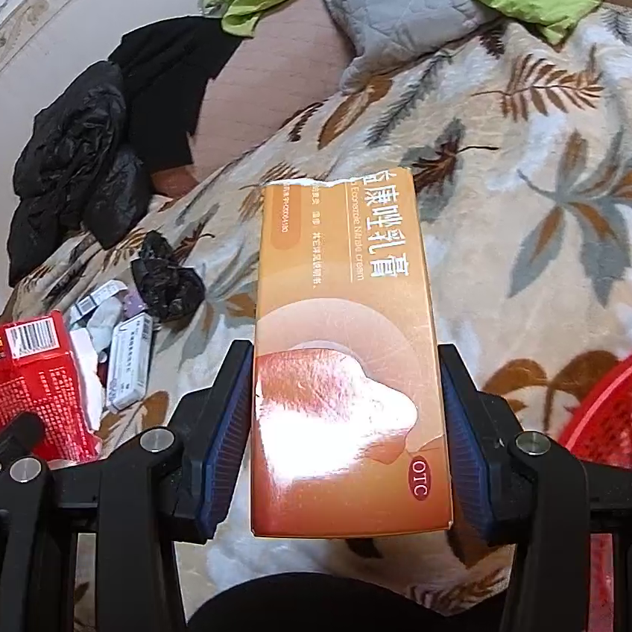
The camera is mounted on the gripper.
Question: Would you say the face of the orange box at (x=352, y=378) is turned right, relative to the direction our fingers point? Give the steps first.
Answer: Normal (right, down, forward): [-0.18, -0.33, -0.92]
Fingers: [0.05, -0.42, 0.91]
Result: No.

